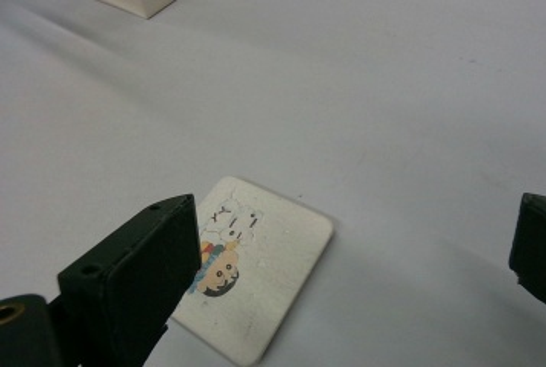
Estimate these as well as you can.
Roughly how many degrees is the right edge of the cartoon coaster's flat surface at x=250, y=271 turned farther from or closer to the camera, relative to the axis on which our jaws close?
8° closer
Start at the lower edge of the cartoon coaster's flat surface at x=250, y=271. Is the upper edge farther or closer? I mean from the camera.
Farther
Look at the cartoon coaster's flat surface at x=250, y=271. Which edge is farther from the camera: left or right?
Left
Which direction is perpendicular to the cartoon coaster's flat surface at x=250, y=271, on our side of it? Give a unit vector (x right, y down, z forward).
[-0.25, -0.56, -0.79]
